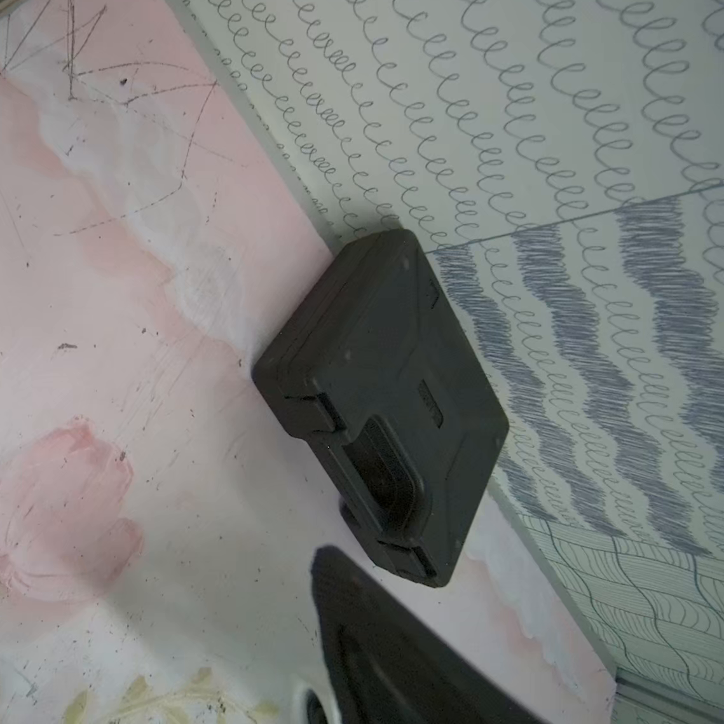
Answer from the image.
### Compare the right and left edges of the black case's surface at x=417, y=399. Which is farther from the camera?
Right

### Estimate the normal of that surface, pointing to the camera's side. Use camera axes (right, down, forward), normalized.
[0.83, -0.04, -0.56]

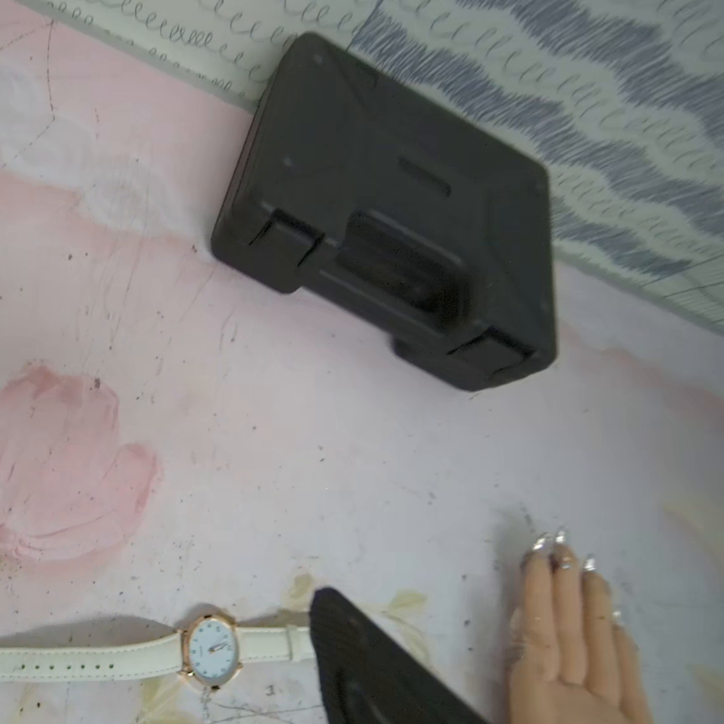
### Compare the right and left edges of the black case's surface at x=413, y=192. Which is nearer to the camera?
Left

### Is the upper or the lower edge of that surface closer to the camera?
Lower

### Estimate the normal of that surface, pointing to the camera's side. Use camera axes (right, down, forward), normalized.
[0.65, -0.35, -0.67]

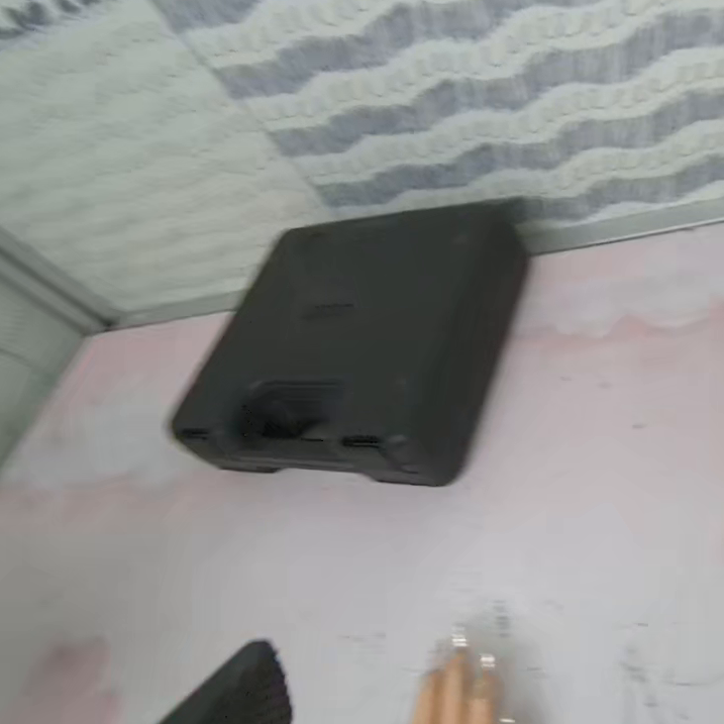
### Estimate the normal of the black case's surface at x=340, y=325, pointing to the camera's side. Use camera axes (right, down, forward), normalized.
[-0.60, -0.53, -0.60]

